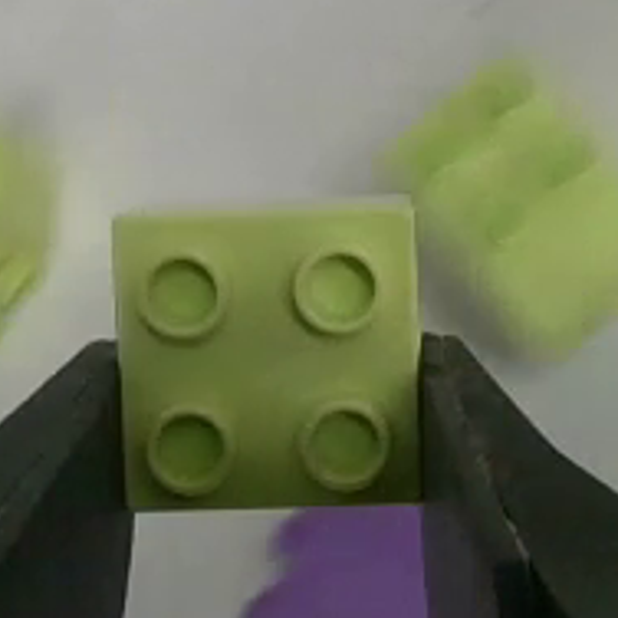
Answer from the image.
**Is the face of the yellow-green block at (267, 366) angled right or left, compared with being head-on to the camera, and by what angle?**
left by 4 degrees

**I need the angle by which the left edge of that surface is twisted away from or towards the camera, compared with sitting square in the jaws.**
away from the camera by 1 degree

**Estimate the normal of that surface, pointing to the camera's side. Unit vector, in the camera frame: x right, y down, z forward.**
x=-0.03, y=-0.03, z=-1.00

